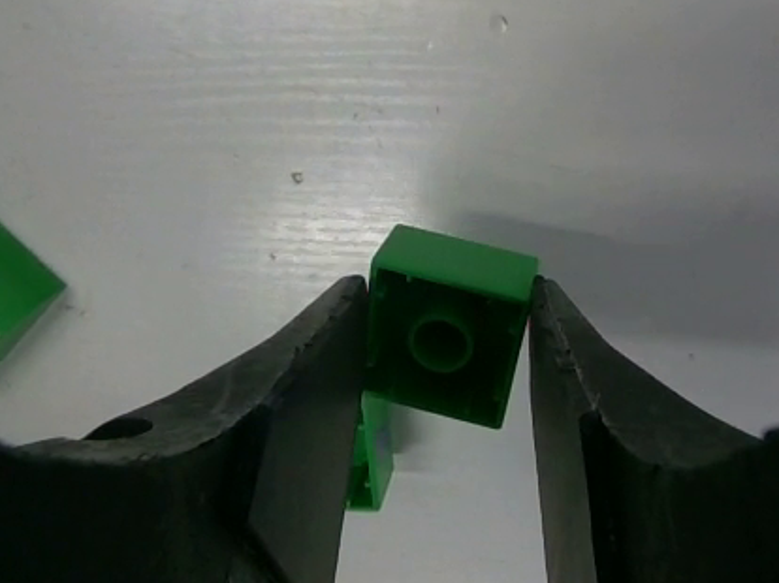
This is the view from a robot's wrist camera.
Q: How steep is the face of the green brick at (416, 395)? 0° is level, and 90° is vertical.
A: 4°
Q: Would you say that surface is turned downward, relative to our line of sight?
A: yep
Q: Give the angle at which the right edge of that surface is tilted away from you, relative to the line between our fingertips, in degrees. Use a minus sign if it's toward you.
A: -9
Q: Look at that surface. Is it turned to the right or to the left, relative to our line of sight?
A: left
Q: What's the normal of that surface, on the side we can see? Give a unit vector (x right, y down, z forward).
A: [-0.27, 0.34, -0.90]
